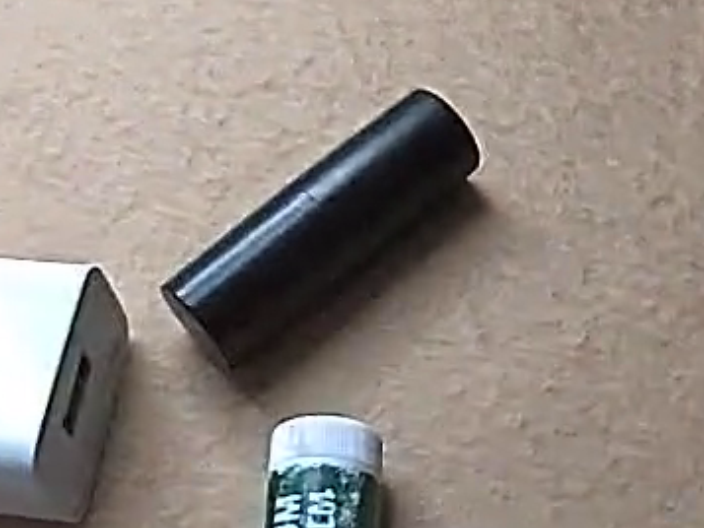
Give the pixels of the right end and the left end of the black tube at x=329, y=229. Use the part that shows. x=467, y=122 and x=193, y=339
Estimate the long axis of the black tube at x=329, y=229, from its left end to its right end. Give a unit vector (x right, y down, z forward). [0.75, -0.61, 0.28]
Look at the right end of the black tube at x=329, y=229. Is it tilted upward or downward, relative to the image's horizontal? upward
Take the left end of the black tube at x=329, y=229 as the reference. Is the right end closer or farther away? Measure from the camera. farther away
